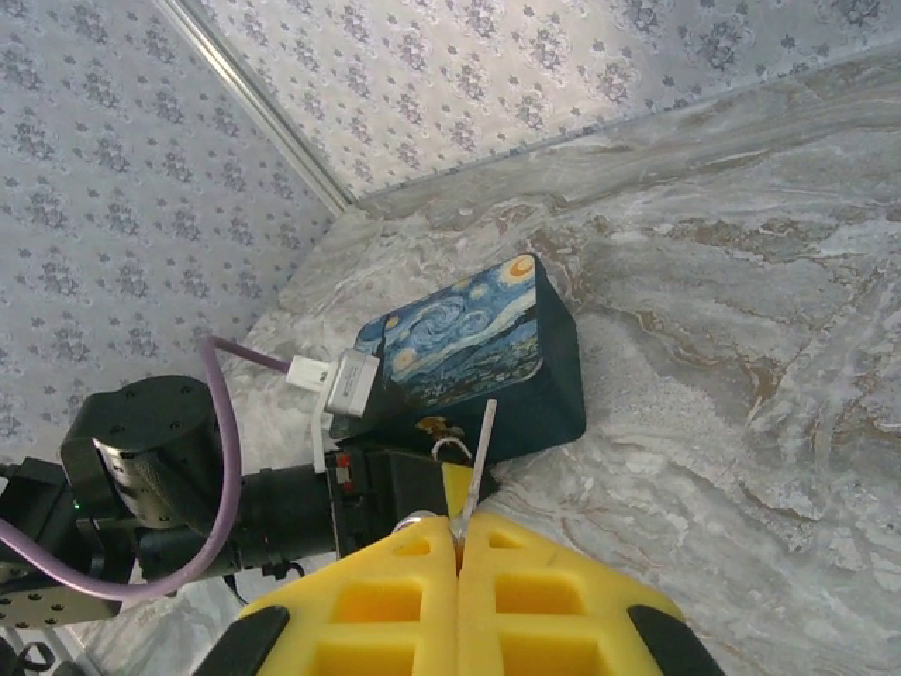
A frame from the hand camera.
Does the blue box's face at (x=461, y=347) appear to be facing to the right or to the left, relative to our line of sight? left
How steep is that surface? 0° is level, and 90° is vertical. 1 degree
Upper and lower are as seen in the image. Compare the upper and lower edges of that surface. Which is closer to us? lower
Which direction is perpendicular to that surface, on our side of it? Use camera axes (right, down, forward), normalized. (-0.54, -0.62, -0.57)
